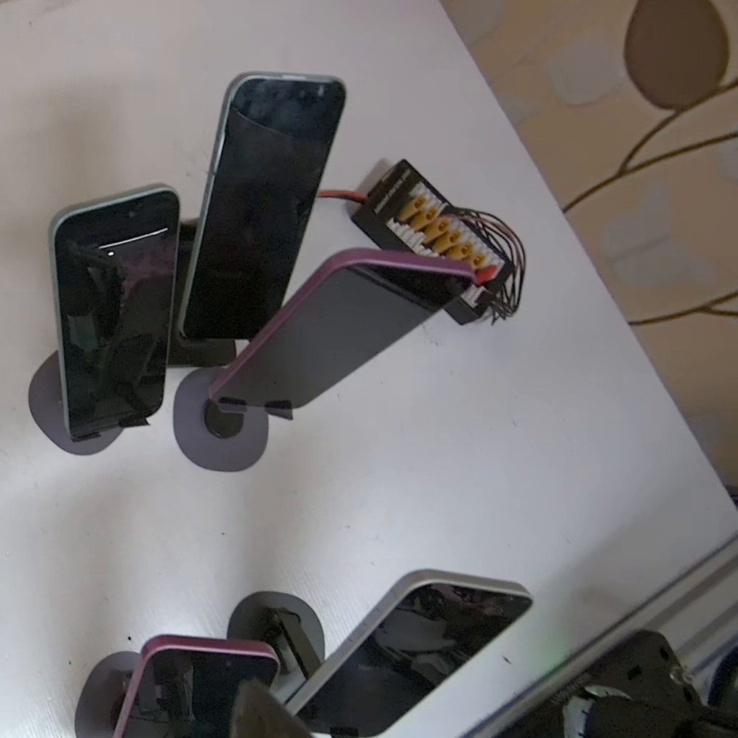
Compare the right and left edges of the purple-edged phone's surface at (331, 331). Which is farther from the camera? Right
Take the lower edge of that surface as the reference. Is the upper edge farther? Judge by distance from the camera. No
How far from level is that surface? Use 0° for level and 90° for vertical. 79°
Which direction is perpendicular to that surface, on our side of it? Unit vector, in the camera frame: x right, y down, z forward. [0.19, 0.89, -0.41]
